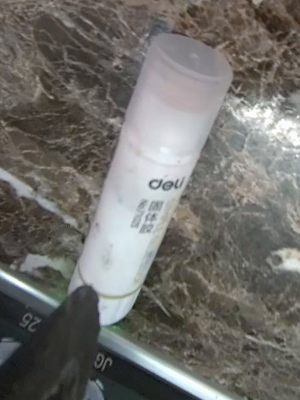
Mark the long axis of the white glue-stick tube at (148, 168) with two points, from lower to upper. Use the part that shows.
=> (94, 322) and (193, 39)
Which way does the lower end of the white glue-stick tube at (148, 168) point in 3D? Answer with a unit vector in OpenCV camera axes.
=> [-0.26, 0.71, 0.65]
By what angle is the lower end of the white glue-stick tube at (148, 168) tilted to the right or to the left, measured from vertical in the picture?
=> 19 degrees left.
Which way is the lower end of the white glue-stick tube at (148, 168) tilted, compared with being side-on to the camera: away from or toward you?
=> Away.
